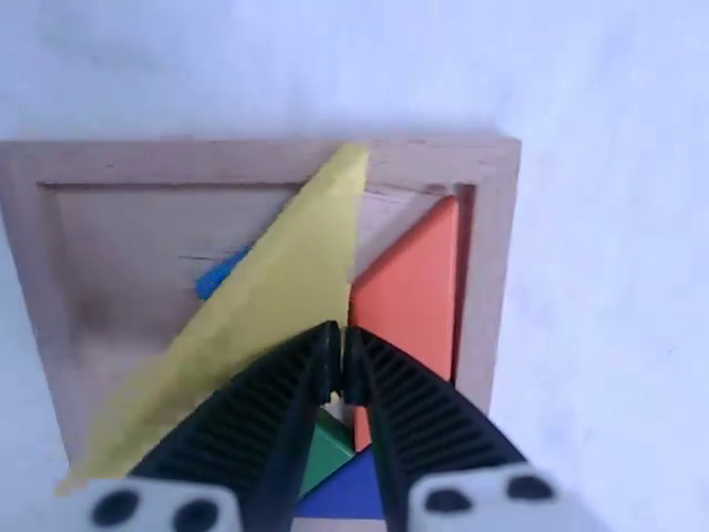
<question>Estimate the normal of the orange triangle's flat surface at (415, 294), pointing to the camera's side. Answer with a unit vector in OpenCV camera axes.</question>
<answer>x=-0.01, y=0.33, z=-0.94</answer>
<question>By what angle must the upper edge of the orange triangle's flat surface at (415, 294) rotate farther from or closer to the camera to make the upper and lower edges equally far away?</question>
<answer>Turn it farther from the camera by 23°</answer>
